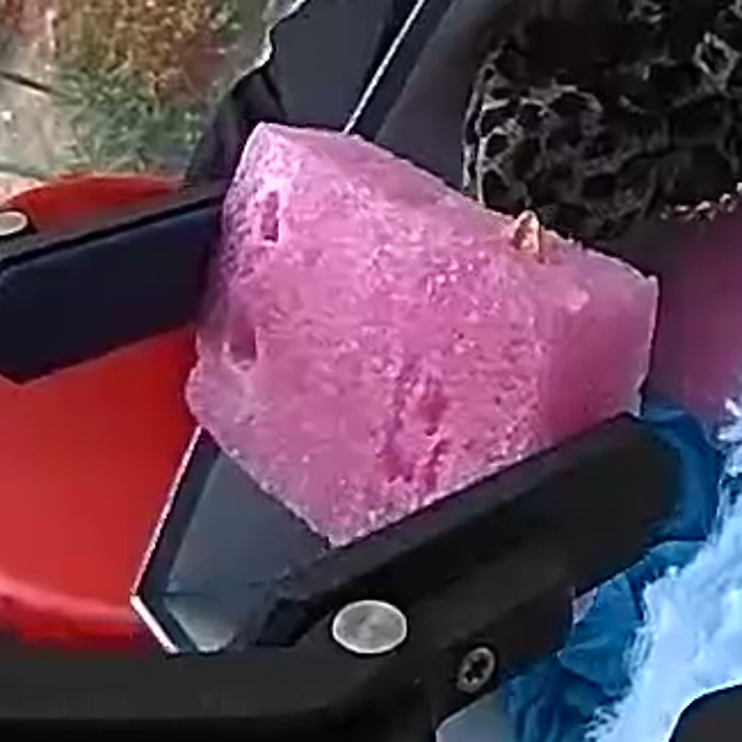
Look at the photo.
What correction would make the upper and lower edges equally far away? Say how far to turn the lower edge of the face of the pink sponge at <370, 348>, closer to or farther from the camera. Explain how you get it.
Normal (right, down, forward): x=-0.77, y=-0.03, z=-0.64
Result: turn it farther from the camera by 4 deg

